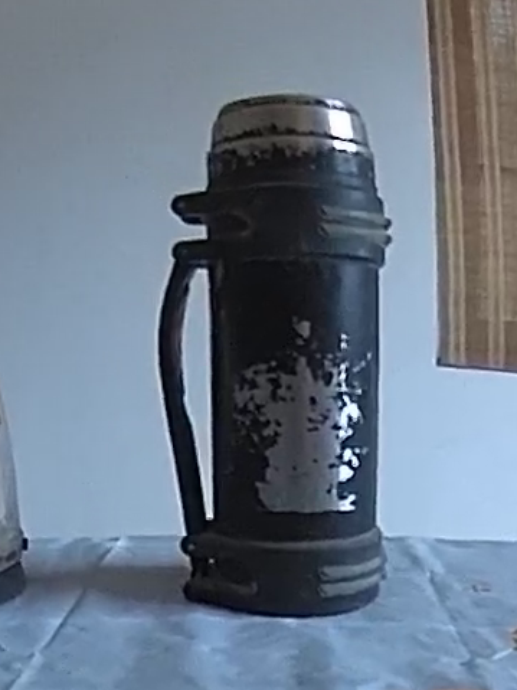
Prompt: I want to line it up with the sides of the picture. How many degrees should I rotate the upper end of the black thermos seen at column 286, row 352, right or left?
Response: Turn it left by 4°

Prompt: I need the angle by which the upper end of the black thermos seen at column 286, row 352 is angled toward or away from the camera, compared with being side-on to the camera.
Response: Toward by 1°

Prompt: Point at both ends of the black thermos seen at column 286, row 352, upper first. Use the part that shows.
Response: column 301, row 93 and column 267, row 616

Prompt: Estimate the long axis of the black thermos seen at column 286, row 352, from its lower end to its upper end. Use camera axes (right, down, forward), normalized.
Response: x=0.06, y=-1.00, z=-0.01

